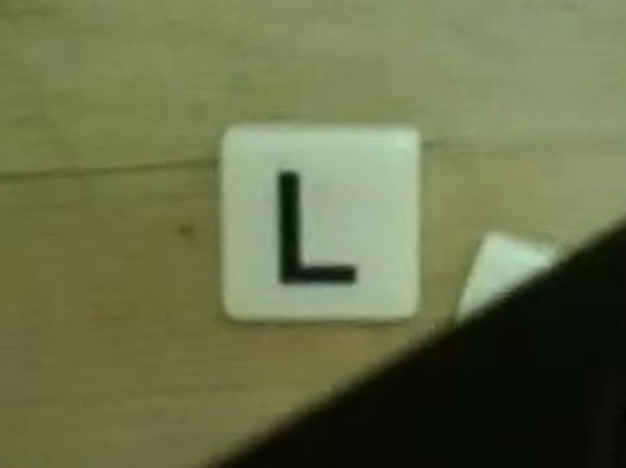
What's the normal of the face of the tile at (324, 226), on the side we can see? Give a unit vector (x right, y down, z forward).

(-0.20, 0.31, -0.93)

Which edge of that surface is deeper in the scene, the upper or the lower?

Lower.

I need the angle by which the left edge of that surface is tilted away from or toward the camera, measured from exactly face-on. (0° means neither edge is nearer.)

12° away.

